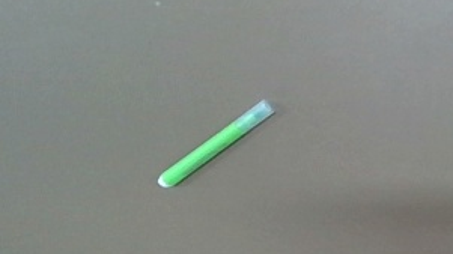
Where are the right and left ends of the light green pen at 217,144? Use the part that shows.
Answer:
270,105 and 160,185
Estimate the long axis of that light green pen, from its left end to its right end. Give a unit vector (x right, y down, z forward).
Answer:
x=0.73, y=-0.57, z=-0.37
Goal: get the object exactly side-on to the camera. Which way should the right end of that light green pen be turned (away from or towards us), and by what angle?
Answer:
Turn it 24 deg away from us.
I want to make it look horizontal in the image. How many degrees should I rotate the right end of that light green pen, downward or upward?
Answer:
Turn it 36 deg downward.
